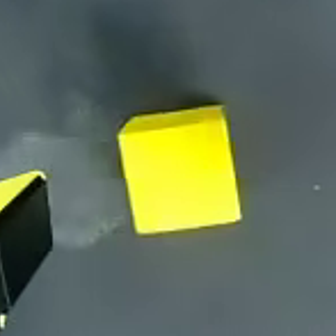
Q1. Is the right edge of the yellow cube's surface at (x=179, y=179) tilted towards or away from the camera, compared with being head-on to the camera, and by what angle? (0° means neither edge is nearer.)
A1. 2 deg towards.

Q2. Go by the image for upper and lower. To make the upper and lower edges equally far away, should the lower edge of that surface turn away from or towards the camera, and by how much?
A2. Turn it 16 deg towards the camera.

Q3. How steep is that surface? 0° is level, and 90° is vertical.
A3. 1 deg.

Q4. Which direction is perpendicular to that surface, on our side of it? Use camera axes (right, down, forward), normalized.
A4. [-0.06, 0.26, -0.96]

